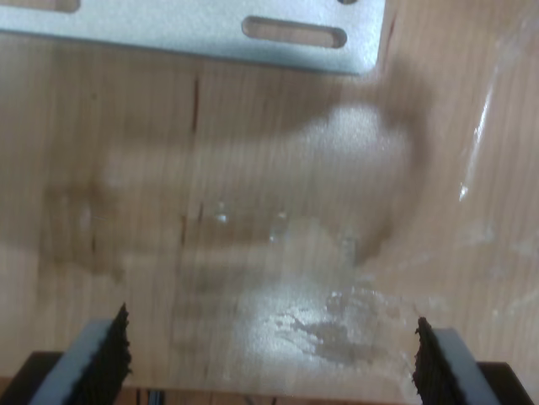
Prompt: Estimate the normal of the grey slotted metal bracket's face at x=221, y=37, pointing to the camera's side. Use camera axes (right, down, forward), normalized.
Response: x=0.07, y=0.27, z=-0.96

